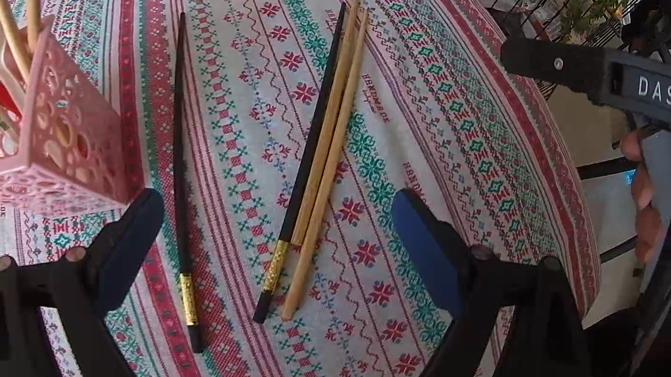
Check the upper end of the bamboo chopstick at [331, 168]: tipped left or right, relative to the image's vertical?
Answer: Right.
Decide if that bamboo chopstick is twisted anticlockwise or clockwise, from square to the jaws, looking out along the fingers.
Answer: Clockwise.
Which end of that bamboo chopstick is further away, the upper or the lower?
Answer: Upper.
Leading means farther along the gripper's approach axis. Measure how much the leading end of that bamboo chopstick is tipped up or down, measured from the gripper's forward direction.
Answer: 48 deg up.
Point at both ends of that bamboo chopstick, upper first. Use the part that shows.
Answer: [365, 11] and [283, 319]
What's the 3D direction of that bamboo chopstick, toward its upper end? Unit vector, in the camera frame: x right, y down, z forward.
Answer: [0.24, -0.94, 0.25]
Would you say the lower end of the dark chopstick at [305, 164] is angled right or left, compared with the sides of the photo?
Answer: Left.
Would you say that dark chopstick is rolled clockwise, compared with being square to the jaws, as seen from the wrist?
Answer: Yes.
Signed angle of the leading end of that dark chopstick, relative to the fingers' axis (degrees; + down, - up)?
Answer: -47
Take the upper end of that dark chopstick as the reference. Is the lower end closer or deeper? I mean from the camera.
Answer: Closer.
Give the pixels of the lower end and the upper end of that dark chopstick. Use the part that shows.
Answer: [257, 323] and [345, 2]
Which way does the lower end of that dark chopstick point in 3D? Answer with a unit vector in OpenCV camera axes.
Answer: [-0.21, 0.94, -0.26]
